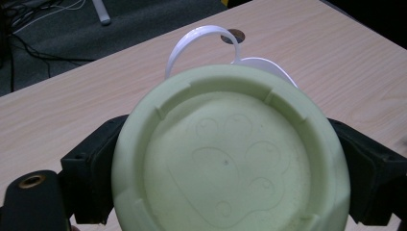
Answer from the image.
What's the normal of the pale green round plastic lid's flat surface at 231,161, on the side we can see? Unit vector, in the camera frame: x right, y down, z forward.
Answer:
x=-0.01, y=-0.30, z=-0.95
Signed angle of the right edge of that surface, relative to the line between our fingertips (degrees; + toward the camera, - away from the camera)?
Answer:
1
